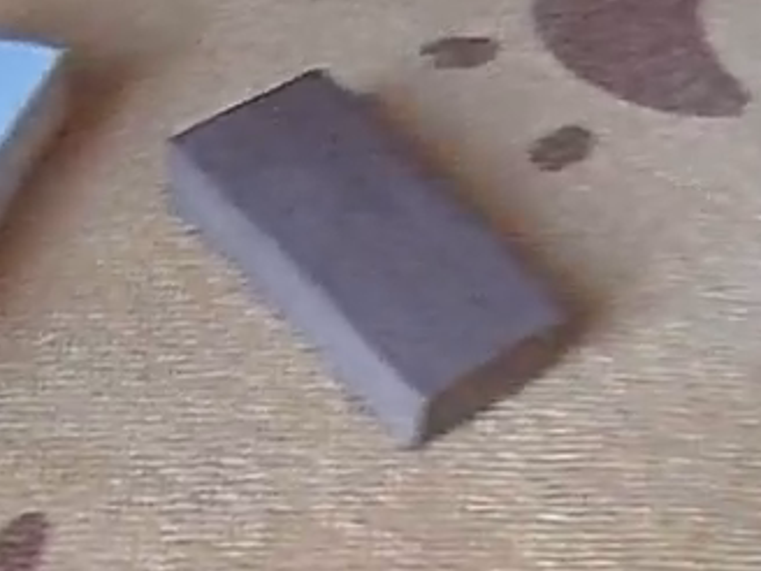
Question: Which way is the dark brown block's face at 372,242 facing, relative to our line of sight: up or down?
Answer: Up.

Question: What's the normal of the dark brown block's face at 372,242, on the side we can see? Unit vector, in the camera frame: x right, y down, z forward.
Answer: x=0.10, y=-0.59, z=-0.80

